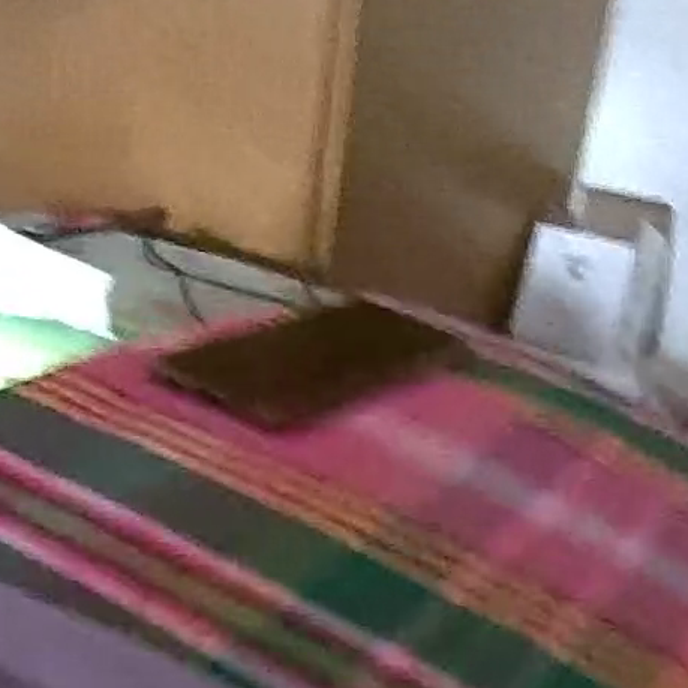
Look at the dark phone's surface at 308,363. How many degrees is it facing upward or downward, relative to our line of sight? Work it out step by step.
Normal (right, down, forward): x=0.17, y=-0.90, z=-0.39
Result: Upward by 65°
